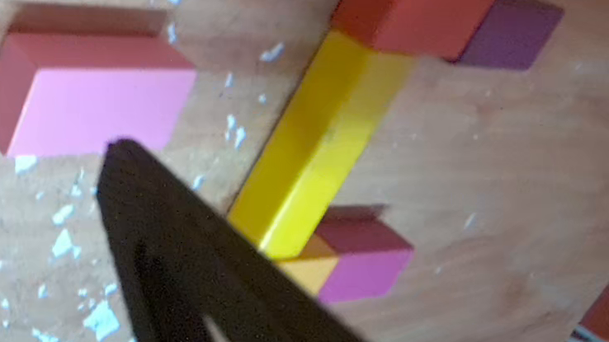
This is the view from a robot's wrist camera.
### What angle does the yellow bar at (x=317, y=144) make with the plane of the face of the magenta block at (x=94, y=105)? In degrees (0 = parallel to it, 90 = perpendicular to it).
0°

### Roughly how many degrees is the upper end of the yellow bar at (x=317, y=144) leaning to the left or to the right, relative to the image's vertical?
right by 29°

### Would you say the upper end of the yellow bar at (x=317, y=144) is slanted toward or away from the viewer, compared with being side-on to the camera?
toward

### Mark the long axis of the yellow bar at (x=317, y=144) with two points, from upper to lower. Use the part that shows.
(x=376, y=39) and (x=258, y=248)

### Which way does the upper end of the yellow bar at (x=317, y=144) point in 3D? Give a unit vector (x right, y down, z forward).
(0.48, -0.79, -0.37)

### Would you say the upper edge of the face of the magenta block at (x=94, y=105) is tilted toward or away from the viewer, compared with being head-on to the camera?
toward

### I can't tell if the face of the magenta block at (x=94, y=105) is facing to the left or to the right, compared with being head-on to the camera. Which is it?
right

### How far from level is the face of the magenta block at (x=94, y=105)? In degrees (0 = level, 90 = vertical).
1°

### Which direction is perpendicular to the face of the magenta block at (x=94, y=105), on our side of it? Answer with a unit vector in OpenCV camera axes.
(0.73, 0.60, -0.33)

